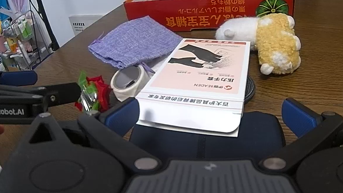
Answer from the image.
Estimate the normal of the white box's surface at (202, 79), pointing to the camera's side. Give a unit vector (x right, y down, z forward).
(-0.14, -0.79, -0.59)

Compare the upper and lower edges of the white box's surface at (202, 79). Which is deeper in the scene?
The upper edge.

